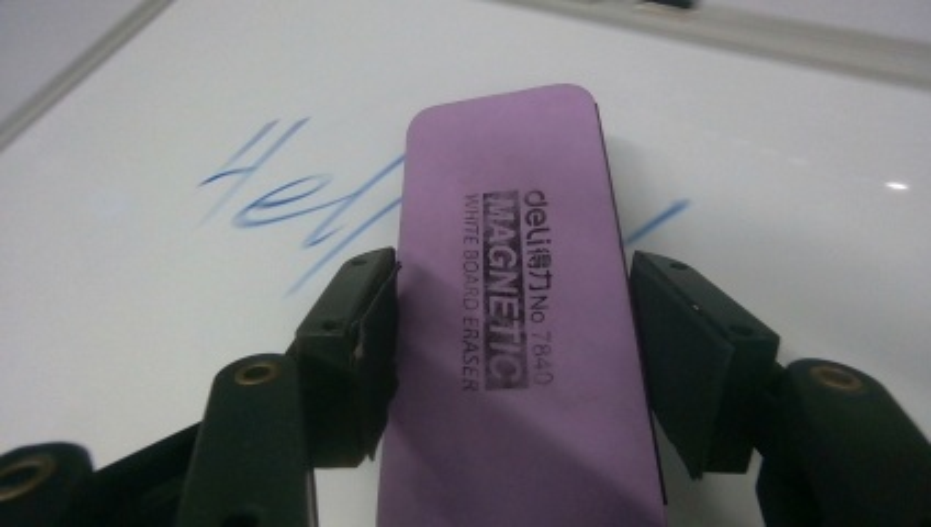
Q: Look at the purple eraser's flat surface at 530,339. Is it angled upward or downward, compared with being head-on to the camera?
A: upward
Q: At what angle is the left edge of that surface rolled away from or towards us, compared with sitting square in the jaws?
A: 12 degrees away from us
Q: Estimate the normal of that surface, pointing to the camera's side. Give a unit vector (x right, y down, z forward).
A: (-0.20, -0.41, -0.89)
